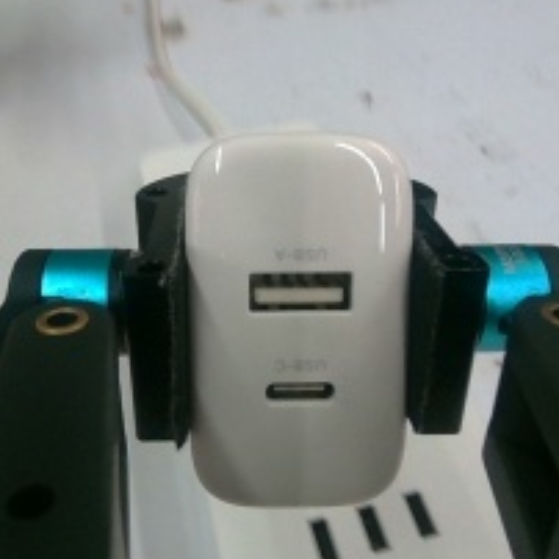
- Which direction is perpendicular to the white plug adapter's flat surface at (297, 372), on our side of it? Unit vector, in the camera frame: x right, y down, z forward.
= (0.03, 0.16, -0.99)
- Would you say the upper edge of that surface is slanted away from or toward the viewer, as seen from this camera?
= Toward
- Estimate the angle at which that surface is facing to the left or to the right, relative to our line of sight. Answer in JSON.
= {"direction": "right", "degrees": 3}
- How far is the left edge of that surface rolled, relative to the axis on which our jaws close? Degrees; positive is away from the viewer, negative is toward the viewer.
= 3
